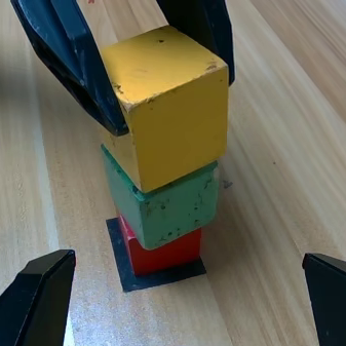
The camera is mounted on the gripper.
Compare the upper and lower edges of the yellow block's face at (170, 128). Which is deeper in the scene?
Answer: Lower
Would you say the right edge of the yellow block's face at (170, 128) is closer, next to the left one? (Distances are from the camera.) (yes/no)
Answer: No
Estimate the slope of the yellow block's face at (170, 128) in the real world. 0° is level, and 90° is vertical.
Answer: 77 degrees
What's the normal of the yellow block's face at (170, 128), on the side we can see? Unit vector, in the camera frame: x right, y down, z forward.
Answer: x=0.47, y=0.46, z=-0.75
